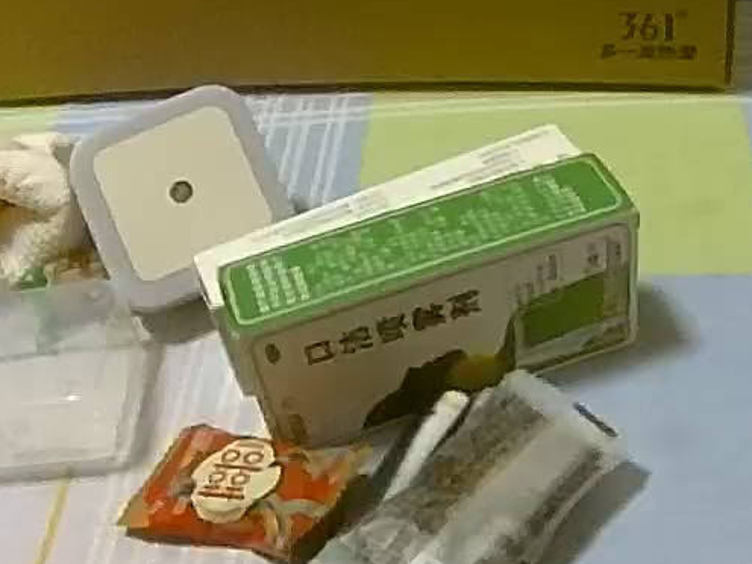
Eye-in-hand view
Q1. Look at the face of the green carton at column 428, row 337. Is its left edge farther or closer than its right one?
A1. Closer

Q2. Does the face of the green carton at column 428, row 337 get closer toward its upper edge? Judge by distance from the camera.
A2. Yes

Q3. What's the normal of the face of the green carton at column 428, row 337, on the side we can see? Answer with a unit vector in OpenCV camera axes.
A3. (0.27, 0.60, -0.75)

